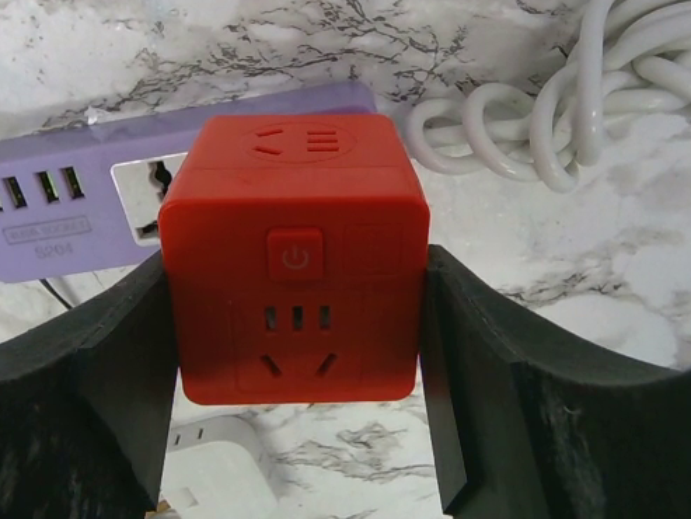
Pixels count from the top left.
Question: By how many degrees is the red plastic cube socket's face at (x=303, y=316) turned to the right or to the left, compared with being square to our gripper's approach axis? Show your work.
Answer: Normal (right, down, forward): (0.08, 0.51, -0.86)
Fingers: (-0.02, -0.84, 0.54)
Result: Right by 4°.

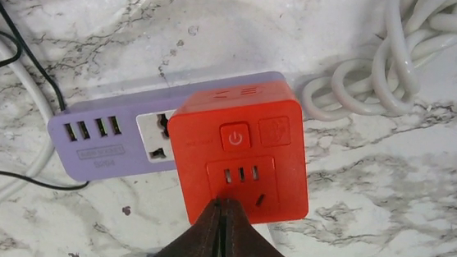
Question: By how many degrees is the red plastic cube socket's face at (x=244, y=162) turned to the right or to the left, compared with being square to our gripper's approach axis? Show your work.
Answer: Normal (right, down, forward): (-0.08, 0.25, -0.96)
Fingers: (0.02, -0.68, 0.73)
Result: Left by 3°.

